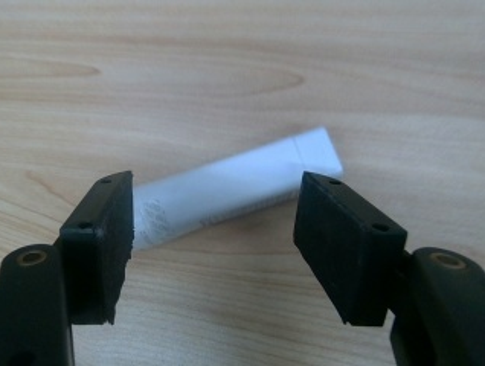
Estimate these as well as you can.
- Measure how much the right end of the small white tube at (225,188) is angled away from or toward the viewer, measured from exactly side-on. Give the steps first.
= Ends: right (332,145); left (126,227)
Axis, left to right (right, down, forward): [0.93, -0.38, 0.05]
Result: 0 degrees
